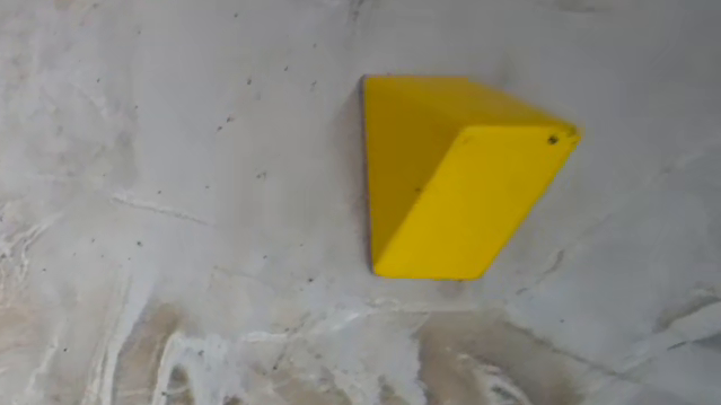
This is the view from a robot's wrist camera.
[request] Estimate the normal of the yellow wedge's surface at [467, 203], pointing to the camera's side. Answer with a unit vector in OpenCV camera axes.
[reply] x=0.51, y=0.42, z=-0.75
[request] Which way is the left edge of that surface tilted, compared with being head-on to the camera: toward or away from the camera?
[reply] Toward
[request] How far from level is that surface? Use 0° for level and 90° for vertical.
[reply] 42°
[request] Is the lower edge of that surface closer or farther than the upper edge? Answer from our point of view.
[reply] Farther
